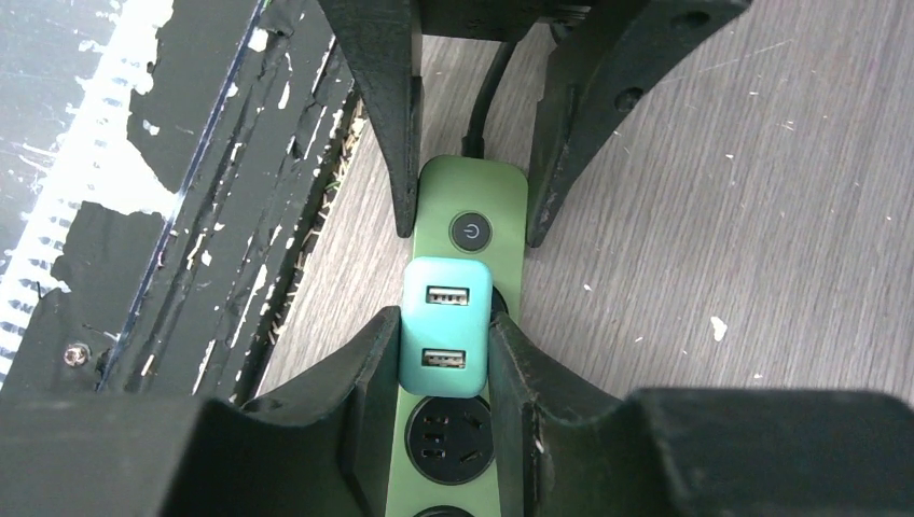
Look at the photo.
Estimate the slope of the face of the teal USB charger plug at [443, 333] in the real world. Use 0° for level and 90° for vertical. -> 2°
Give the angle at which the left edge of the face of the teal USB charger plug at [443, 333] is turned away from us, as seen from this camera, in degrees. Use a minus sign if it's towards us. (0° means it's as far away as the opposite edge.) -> 0
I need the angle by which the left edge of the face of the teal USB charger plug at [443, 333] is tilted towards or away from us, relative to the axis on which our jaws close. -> 1° towards
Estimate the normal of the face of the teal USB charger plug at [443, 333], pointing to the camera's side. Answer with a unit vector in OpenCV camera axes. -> x=0.03, y=-0.11, z=-0.99
